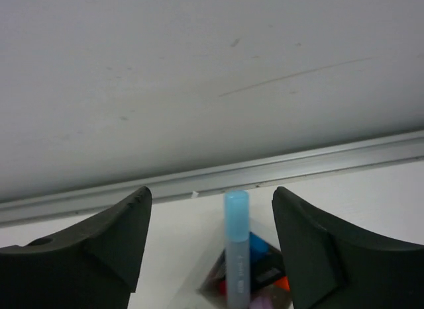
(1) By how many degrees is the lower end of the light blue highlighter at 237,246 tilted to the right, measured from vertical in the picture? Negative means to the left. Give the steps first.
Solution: Ends: lower 239,308; upper 236,191
Result: 2
